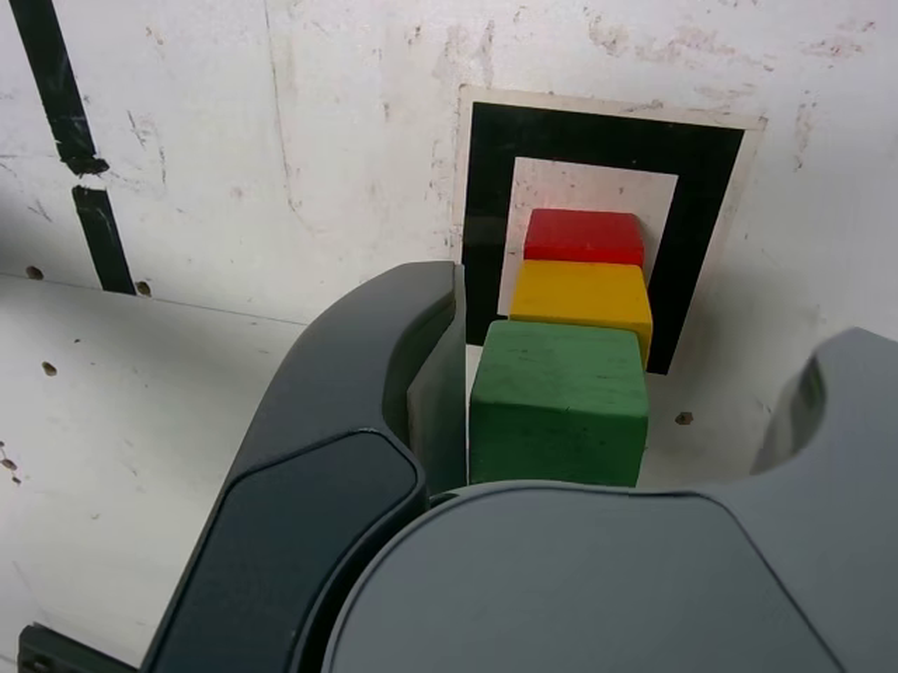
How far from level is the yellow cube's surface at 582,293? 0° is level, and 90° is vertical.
90°

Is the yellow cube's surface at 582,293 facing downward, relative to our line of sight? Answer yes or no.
no

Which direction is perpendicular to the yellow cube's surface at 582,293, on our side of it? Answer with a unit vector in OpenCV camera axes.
(-0.04, -0.86, -0.50)

